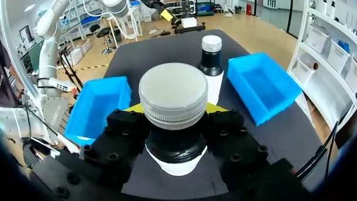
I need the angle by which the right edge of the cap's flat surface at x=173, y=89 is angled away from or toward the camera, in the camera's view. Toward by 2 degrees.
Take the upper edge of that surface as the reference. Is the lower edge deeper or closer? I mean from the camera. Closer.
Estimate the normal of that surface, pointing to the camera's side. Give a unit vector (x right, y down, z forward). x=0.00, y=-0.55, z=-0.84
